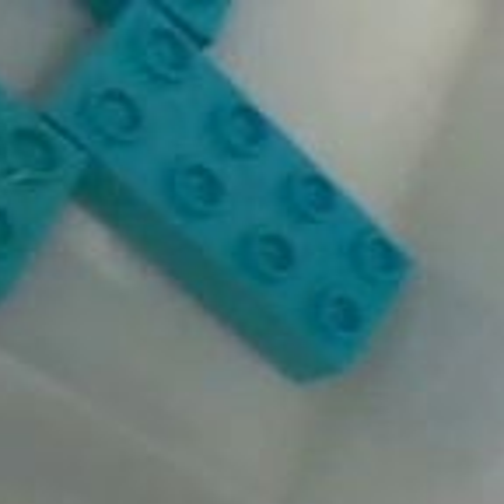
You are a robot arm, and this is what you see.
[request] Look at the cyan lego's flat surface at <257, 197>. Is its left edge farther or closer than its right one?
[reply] closer
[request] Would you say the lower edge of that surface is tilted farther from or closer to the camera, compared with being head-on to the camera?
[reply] closer
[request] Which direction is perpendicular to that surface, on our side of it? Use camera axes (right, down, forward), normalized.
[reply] (0.44, -0.18, -0.88)
